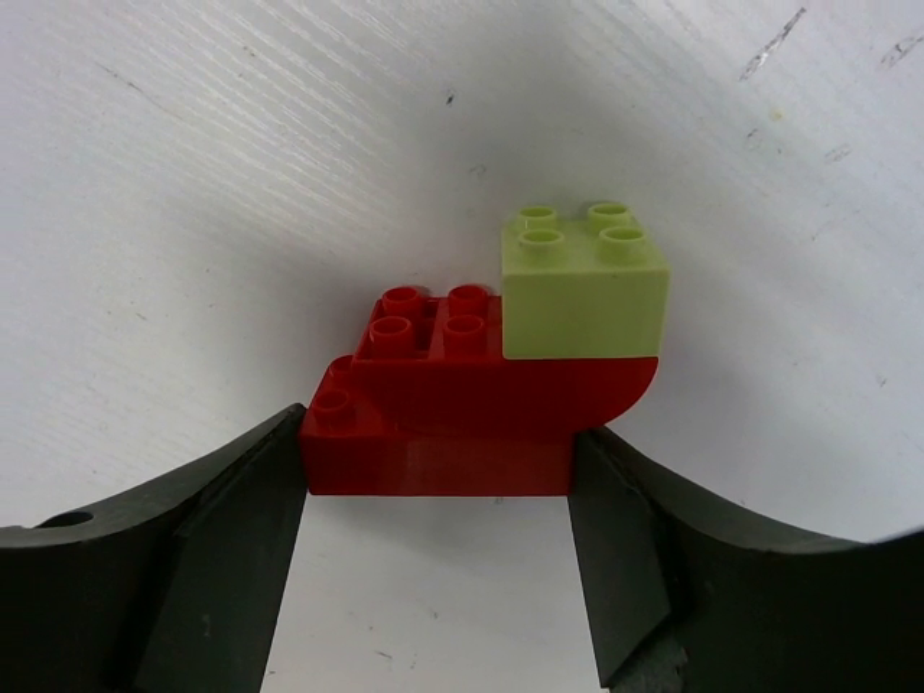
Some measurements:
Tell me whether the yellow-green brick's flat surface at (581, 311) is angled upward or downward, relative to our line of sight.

down

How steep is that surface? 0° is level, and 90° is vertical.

1°

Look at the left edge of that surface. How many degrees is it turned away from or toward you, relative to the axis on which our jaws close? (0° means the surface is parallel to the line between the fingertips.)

2° away

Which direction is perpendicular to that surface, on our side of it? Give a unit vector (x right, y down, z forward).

x=-0.05, y=0.50, z=-0.86

